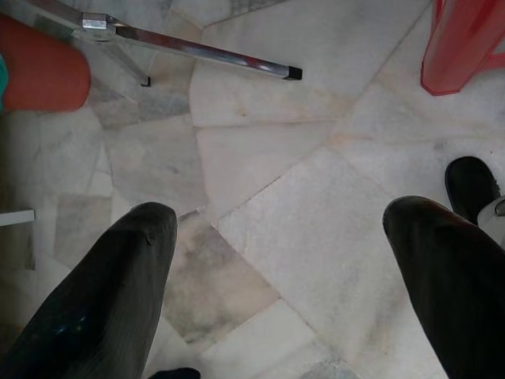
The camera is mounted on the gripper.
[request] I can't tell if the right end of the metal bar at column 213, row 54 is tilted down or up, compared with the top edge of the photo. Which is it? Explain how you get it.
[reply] Ends: right column 302, row 75; left column 114, row 31
Result: Down
